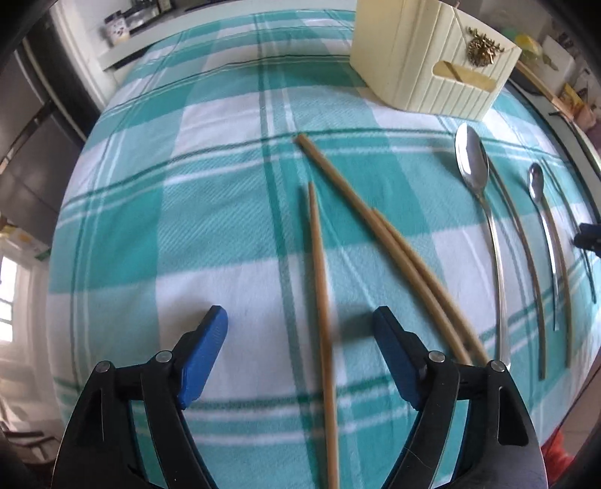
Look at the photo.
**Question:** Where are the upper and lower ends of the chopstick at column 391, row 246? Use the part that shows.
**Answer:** column 297, row 136 and column 468, row 367

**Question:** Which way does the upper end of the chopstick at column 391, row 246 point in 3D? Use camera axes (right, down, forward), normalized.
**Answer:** (-0.54, -0.79, 0.31)

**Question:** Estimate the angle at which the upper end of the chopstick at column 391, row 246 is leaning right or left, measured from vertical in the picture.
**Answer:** 37° left

